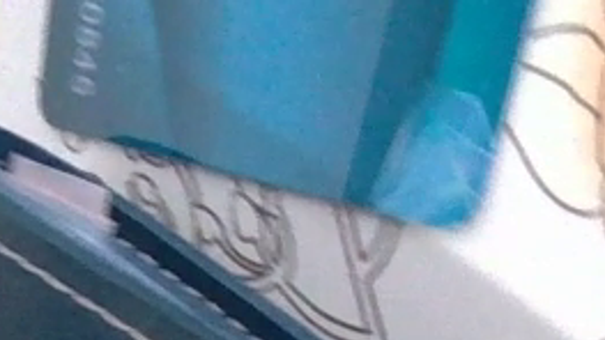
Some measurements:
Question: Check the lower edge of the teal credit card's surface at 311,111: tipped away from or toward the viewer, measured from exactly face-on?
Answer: toward

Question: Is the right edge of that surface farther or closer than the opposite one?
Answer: closer

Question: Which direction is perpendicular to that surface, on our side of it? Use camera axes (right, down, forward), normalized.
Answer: [-0.57, -0.10, -0.82]

